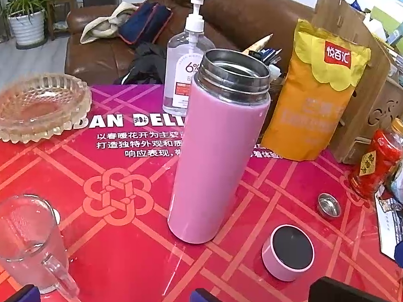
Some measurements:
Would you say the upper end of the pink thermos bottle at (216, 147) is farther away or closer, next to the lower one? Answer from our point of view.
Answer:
closer
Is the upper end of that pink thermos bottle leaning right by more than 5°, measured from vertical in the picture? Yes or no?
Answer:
yes
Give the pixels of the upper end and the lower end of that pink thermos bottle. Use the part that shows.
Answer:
(239, 52) and (186, 242)
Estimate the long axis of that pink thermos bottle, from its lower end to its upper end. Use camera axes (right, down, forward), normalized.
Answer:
x=0.19, y=-0.77, z=-0.61
